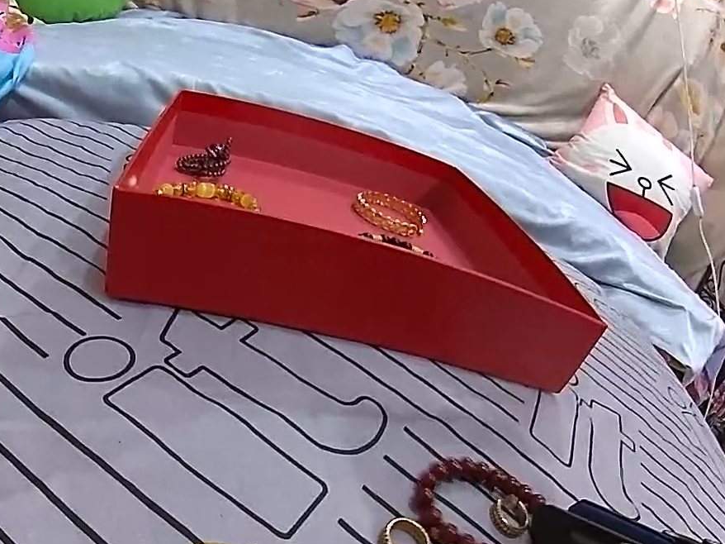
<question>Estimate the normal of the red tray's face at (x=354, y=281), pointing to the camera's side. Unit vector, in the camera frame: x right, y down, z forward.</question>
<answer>x=0.18, y=0.53, z=-0.83</answer>
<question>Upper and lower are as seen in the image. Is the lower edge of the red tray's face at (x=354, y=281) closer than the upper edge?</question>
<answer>No.</answer>
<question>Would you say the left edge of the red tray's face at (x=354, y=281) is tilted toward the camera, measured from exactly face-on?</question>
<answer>Yes.</answer>
